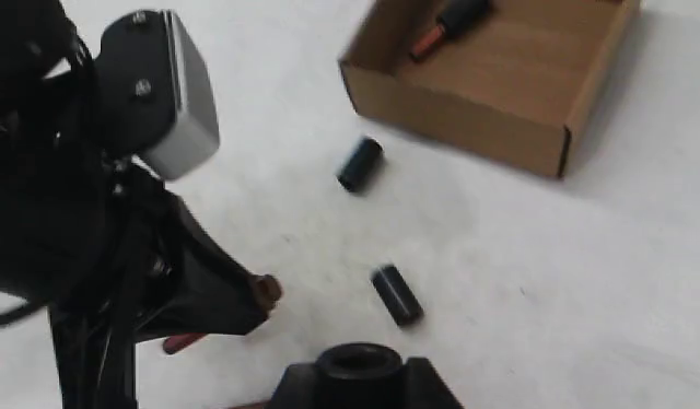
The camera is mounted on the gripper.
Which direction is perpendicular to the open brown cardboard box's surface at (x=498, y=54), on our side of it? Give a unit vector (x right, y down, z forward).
[-0.20, -0.45, -0.87]
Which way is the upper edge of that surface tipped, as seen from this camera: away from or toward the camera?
away
